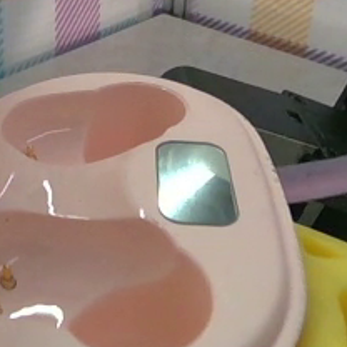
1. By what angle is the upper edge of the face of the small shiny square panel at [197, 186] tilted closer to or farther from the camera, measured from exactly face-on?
Farther from the camera by 54 deg.
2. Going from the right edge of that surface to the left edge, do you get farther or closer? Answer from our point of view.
Closer.
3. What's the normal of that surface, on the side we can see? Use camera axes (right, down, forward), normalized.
[0.13, -0.81, -0.58]
